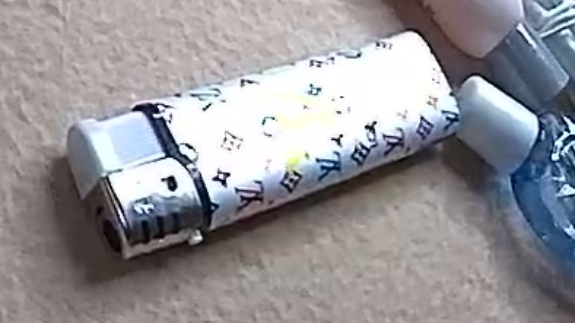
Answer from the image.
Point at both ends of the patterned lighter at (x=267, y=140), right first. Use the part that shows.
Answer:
(x=449, y=72) and (x=79, y=202)
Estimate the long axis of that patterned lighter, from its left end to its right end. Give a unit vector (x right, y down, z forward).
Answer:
(0.76, -0.26, 0.60)
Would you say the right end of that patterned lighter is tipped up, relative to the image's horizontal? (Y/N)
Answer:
Y
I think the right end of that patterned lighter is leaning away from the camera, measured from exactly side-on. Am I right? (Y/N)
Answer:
Y
